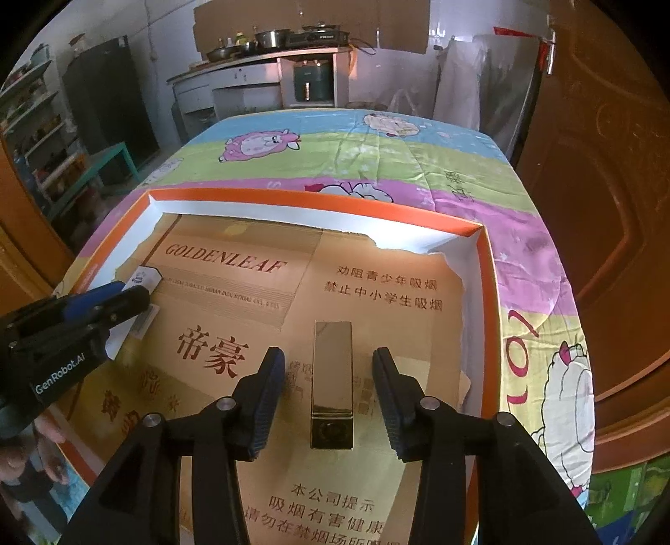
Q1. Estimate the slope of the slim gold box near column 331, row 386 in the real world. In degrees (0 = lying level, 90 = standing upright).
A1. 2°

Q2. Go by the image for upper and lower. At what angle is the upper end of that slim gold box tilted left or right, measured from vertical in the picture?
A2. left by 1°

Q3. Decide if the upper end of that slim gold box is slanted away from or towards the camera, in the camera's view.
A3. away from the camera

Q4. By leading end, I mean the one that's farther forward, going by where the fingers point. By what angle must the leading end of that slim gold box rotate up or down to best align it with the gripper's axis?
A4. turn it down by 42°

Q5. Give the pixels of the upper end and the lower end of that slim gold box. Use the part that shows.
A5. column 331, row 321 and column 332, row 449

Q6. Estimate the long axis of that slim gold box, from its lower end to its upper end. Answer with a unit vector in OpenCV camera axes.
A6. x=-0.02, y=-0.80, z=0.60

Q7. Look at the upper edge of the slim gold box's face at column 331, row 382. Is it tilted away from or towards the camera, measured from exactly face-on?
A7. away from the camera

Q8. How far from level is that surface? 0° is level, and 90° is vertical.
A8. 2°

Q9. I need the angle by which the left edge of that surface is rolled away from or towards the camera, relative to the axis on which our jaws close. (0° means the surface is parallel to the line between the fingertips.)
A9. away from the camera by 1°

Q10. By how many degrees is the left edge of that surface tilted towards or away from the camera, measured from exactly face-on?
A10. 0°

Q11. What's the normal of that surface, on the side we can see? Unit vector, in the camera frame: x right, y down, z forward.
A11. x=0.01, y=-0.60, z=-0.80

